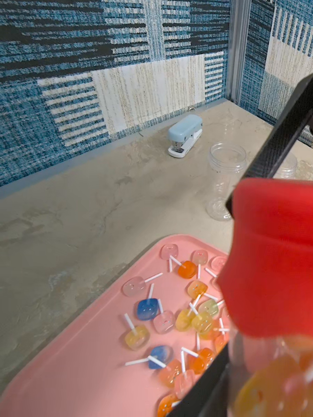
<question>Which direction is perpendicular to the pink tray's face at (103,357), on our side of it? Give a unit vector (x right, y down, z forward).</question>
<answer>x=-0.14, y=-0.68, z=-0.72</answer>
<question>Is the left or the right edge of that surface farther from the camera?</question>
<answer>left</answer>
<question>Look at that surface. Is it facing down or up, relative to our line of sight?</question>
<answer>up</answer>
